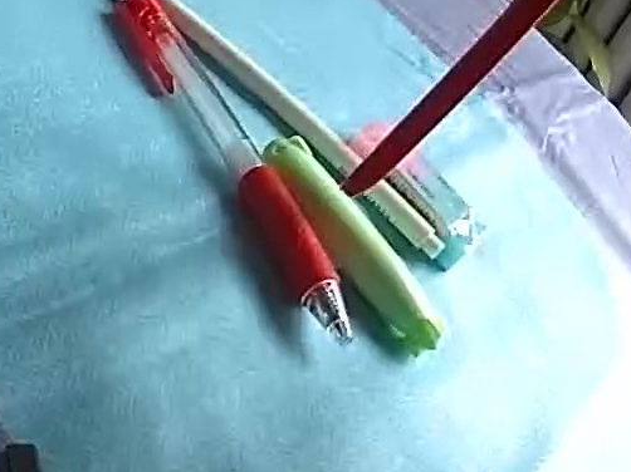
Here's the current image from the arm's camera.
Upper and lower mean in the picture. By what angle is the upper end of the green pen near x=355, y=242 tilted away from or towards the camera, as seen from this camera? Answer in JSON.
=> {"direction": "away", "degrees": 8}
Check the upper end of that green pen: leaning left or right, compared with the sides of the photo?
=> left
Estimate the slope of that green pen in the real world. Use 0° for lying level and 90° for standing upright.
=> 5°
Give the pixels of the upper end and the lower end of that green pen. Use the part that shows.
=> x=274, y=139 and x=431, y=348
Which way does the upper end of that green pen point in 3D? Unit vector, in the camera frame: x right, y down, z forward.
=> (-0.61, -0.77, 0.17)
